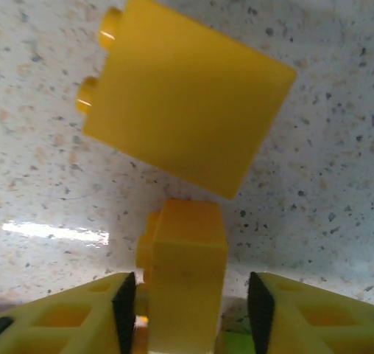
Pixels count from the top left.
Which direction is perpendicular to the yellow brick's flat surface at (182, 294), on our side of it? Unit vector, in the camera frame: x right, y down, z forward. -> (-0.05, 0.26, -0.96)
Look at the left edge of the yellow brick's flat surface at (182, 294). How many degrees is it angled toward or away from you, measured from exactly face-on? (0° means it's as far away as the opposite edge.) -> Away by 4°
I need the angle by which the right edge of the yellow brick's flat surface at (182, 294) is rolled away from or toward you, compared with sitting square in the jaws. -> Toward by 2°
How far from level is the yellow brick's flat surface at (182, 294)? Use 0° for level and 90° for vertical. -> 1°
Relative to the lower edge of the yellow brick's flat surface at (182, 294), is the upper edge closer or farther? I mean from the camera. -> Closer
